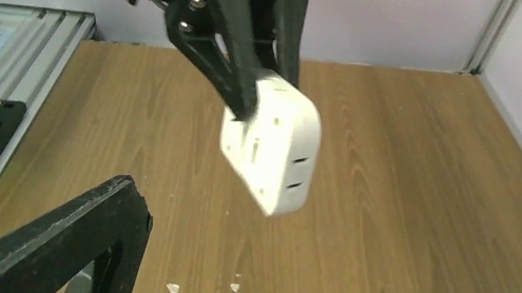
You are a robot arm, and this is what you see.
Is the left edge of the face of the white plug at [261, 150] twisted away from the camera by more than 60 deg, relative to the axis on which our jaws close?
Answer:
no
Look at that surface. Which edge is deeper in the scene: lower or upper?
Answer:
the lower edge
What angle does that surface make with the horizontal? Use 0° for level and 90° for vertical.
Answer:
76 deg
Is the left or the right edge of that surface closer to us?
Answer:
the right edge
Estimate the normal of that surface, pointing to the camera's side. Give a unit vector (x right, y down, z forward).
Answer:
x=-0.85, y=0.11, z=-0.52
